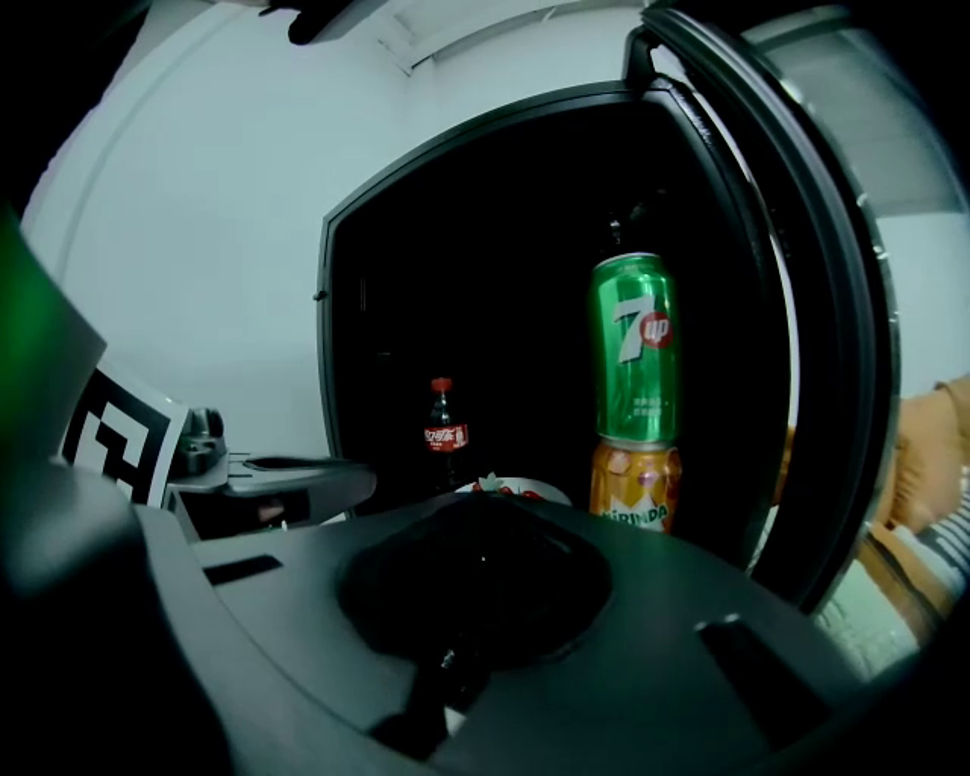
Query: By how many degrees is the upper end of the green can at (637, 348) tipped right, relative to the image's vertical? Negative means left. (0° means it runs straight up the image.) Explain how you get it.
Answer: Ends: upper (626, 253); lower (636, 441)
Result: -3
